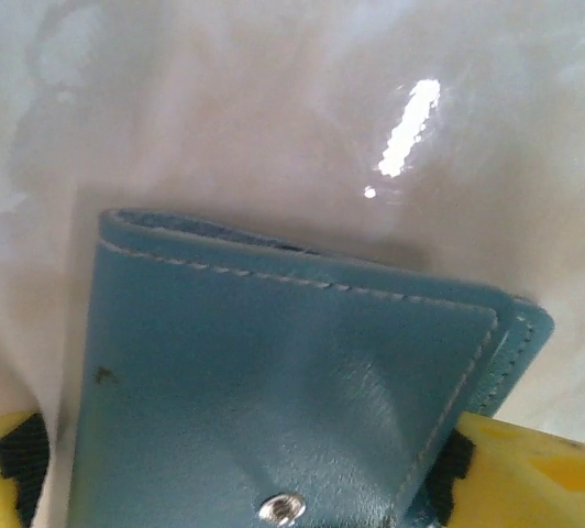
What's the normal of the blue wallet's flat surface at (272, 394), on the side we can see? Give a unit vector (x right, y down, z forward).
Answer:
x=0.17, y=0.38, z=-0.91
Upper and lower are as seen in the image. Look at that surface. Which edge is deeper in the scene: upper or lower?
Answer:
Lower.
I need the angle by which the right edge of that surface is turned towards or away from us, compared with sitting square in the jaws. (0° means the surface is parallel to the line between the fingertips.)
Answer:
Away by 2 degrees.
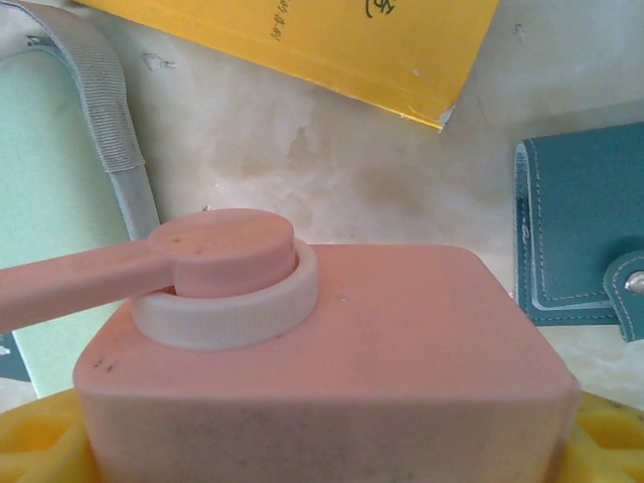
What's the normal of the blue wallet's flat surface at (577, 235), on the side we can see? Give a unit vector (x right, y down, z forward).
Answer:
x=-0.22, y=0.28, z=-0.93
